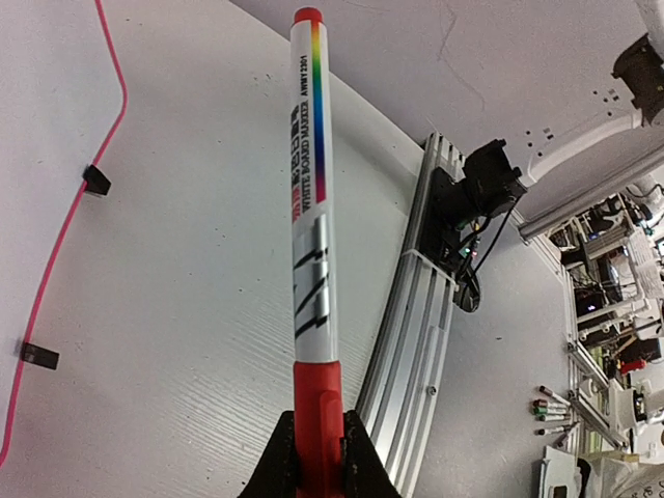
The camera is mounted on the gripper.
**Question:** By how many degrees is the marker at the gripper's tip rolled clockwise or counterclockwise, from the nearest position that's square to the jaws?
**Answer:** Counterclockwise by 2°

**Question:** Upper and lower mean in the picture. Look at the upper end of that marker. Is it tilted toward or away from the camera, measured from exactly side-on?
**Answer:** Away from the camera

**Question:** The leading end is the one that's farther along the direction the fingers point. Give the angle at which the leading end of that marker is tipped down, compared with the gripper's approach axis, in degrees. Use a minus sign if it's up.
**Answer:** -51

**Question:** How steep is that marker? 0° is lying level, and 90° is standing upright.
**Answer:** 12°

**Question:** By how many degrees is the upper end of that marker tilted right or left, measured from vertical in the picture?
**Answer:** Left by 2°

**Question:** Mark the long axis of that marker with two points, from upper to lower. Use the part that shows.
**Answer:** (308, 7) and (322, 497)

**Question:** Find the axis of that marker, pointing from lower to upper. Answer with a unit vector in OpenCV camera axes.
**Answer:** [-0.04, -0.98, 0.22]

